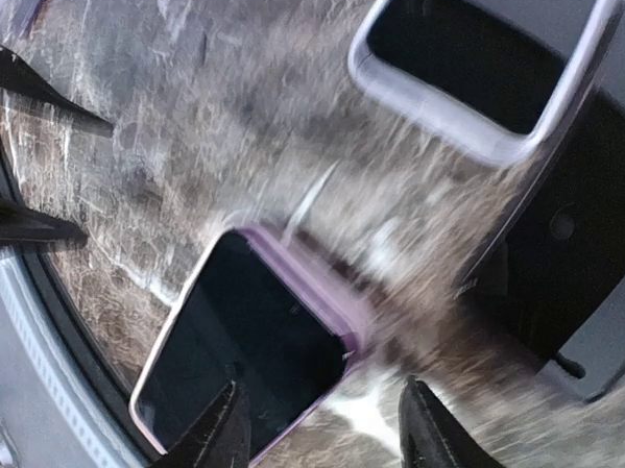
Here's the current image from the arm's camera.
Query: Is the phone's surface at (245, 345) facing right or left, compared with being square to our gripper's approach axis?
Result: left
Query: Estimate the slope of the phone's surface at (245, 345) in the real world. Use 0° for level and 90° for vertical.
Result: 4°
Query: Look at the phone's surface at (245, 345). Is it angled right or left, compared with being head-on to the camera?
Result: left
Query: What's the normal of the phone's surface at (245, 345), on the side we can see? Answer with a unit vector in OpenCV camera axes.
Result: x=-0.44, y=0.05, z=-0.90
